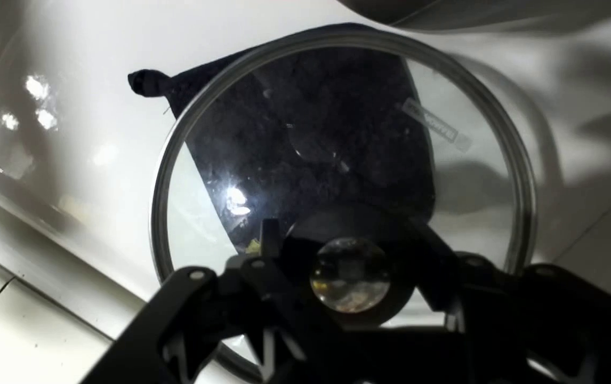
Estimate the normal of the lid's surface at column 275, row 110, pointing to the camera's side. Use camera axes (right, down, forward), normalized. x=0.03, y=0.18, z=-0.98
